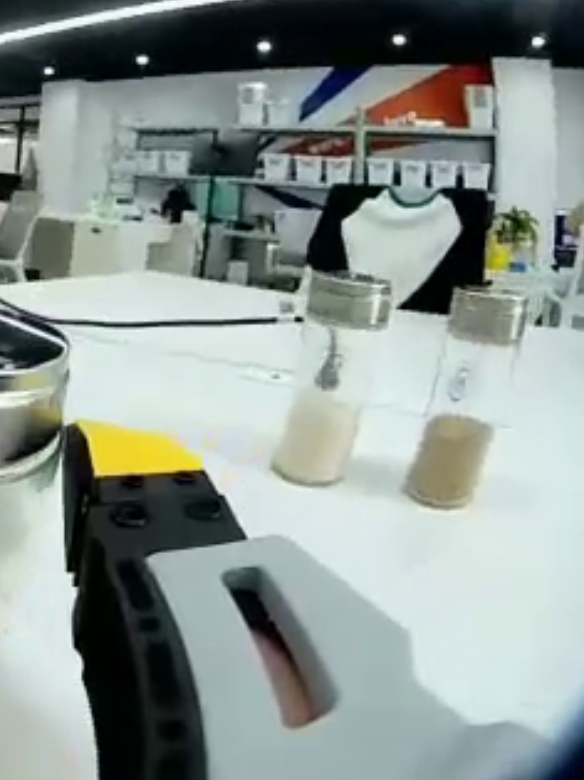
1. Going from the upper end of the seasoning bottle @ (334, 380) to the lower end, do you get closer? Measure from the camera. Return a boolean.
False
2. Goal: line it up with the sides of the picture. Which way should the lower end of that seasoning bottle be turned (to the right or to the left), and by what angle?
Turn it to the right by 14 degrees.
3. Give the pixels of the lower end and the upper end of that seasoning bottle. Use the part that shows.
(303, 483) and (354, 274)
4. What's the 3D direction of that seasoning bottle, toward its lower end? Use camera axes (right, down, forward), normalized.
[-0.19, 0.94, 0.30]
